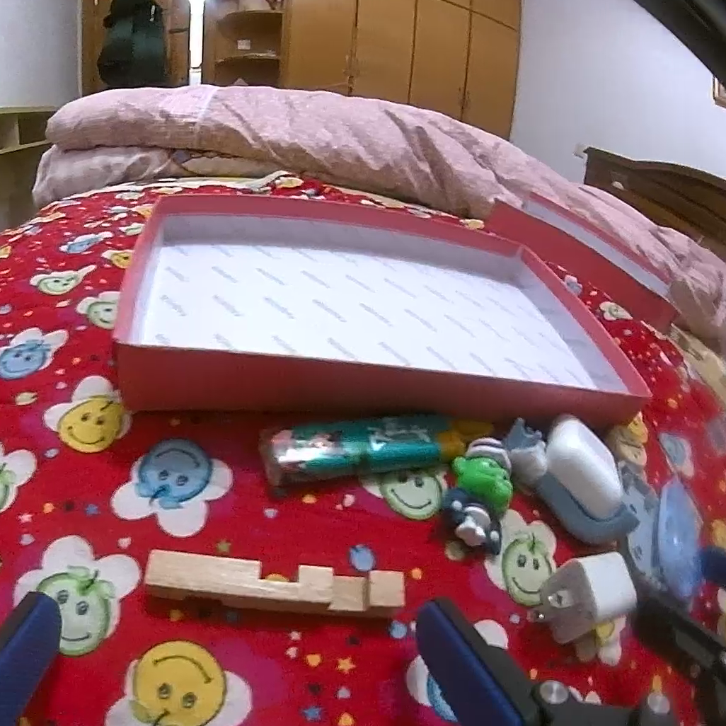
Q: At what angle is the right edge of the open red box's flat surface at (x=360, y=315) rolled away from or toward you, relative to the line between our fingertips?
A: 2 degrees away from me.
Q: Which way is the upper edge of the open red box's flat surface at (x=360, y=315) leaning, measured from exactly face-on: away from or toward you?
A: Away from me.
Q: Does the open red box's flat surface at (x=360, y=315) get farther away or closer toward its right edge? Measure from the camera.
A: Farther away.
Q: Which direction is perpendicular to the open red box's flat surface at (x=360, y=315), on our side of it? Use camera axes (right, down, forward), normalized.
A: (0.26, -0.76, -0.59)
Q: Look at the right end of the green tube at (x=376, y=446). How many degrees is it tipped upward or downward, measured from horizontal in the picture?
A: 6 degrees upward.
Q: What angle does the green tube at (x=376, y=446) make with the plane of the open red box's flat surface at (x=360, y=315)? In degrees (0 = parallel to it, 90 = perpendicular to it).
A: 1 degree.
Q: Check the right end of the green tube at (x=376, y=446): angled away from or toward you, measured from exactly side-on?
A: Away from me.
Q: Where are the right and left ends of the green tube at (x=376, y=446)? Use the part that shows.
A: (x=490, y=435) and (x=261, y=458)
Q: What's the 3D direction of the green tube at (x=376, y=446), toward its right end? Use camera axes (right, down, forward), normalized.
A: (0.89, -0.04, 0.45)
